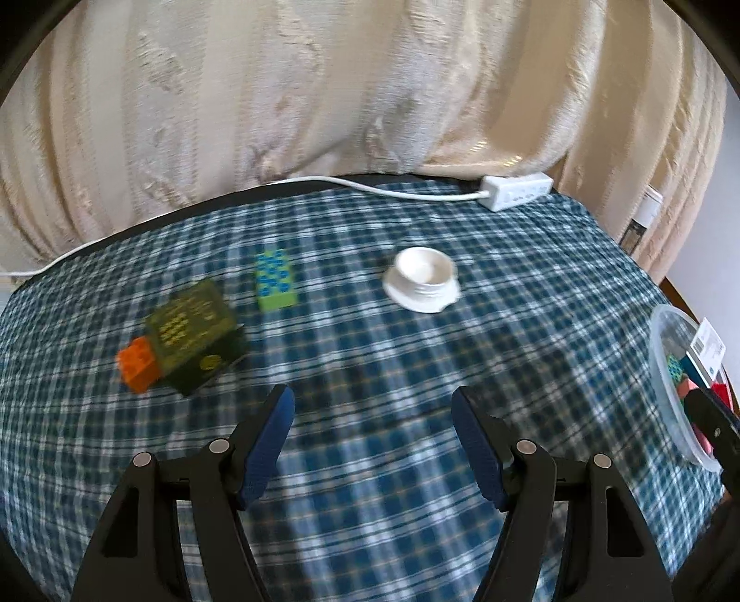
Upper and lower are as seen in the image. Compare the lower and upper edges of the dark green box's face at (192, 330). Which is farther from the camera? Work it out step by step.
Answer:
Normal (right, down, forward): (0.02, -0.67, -0.74)
Result: Upper
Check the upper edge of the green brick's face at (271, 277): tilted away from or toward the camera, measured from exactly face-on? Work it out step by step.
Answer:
Normal (right, down, forward): (0.06, -0.68, -0.73)
Result: Away
